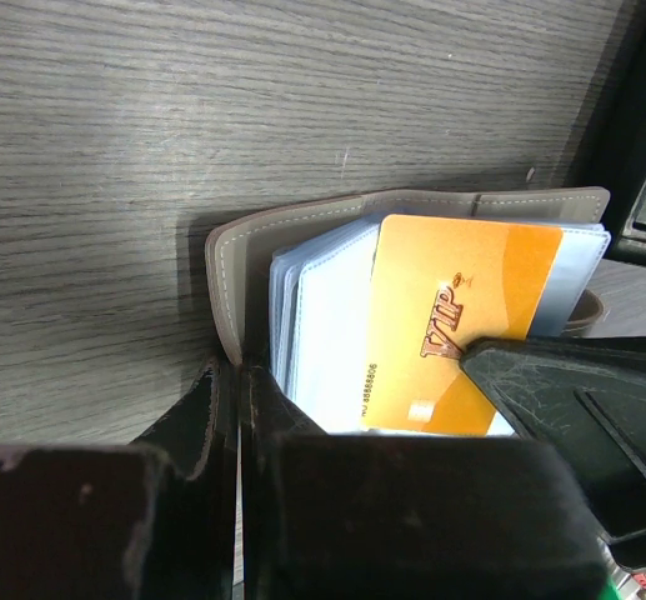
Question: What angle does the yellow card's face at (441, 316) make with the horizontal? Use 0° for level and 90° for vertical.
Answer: 35 degrees

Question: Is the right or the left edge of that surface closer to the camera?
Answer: the left edge

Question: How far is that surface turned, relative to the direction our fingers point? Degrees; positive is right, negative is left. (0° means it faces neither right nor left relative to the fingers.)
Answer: -4

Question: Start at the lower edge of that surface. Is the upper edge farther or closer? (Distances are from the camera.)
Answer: closer

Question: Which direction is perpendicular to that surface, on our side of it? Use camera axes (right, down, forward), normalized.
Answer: x=0.08, y=0.45, z=-0.89

